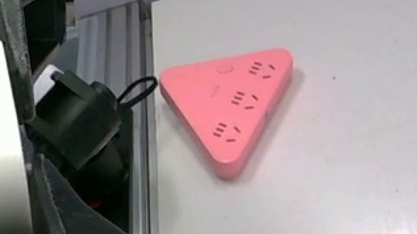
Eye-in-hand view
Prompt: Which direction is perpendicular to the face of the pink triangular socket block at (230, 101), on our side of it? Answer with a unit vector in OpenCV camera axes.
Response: x=-0.06, y=-0.55, z=-0.84

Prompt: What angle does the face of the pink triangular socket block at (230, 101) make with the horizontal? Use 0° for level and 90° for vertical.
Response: 10°.

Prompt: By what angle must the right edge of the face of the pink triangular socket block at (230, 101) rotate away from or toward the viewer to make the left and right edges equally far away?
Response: Turn it away from the viewer by 2°.

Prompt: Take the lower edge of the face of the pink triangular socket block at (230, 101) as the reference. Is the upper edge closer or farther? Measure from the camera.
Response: Farther.

